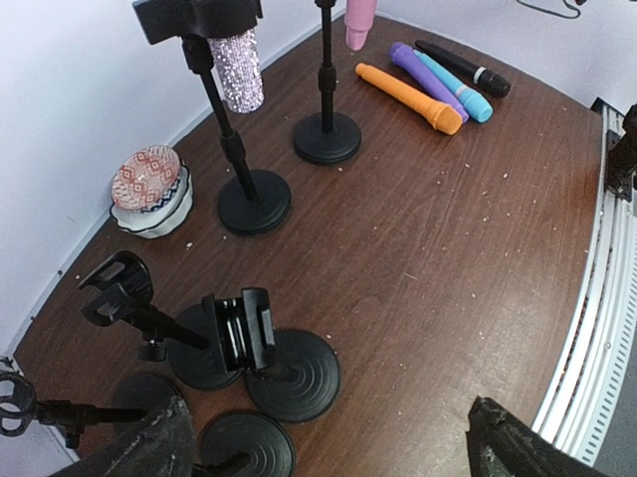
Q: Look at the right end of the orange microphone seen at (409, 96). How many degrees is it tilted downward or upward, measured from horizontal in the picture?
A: 31° downward.
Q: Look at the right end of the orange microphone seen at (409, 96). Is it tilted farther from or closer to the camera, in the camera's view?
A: Closer to the camera.
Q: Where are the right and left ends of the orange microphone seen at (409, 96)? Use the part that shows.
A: (459, 128) and (356, 66)
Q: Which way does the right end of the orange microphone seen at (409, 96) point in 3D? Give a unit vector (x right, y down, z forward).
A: (0.61, 0.65, -0.46)
